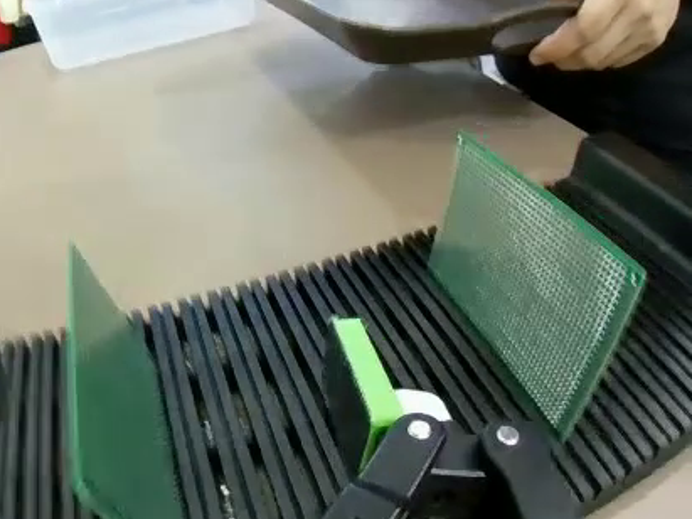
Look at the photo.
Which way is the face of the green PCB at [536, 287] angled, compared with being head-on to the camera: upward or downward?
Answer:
Down
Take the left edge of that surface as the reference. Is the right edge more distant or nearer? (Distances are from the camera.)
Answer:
Nearer
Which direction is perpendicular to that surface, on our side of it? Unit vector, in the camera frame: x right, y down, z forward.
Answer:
[-0.90, 0.08, -0.42]
